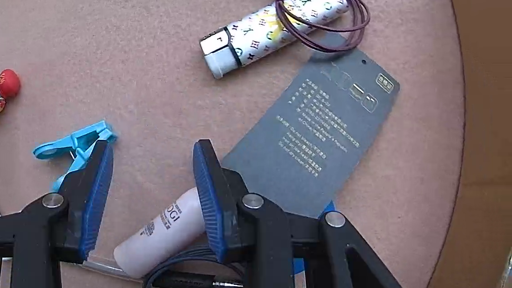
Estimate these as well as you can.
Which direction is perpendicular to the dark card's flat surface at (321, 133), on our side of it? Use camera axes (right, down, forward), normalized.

(0.05, -0.11, -0.99)

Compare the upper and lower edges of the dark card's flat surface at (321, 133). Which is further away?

The upper edge

